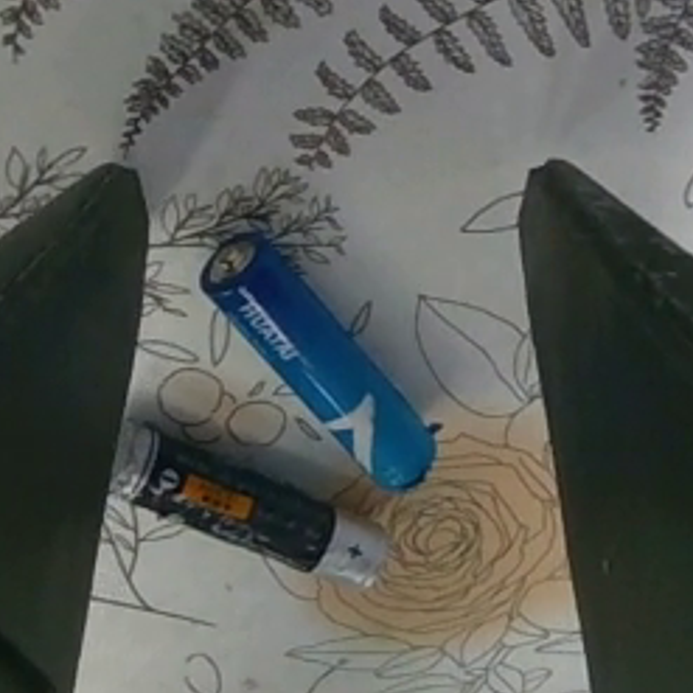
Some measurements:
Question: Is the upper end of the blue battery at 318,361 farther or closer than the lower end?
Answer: Closer.

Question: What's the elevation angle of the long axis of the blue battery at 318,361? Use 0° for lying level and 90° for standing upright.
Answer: 11 degrees.

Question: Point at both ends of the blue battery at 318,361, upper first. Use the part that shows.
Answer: 220,246 and 421,481

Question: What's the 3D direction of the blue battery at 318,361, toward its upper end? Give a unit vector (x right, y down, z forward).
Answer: x=-0.60, y=-0.69, z=-0.41

